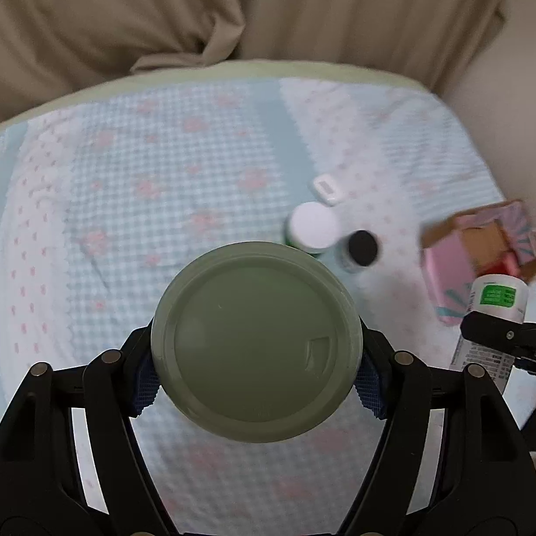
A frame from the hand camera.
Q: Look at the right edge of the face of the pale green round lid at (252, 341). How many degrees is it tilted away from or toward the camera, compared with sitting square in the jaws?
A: away by 1°
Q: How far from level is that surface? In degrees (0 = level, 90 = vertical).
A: 8°
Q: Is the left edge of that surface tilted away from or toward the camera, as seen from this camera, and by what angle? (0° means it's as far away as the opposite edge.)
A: 0°
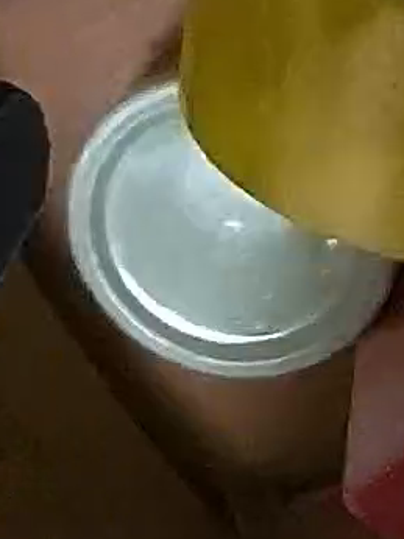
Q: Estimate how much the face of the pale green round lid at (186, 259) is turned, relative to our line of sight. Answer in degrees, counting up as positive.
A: -20
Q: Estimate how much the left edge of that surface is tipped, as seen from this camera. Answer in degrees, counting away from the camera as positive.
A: 11
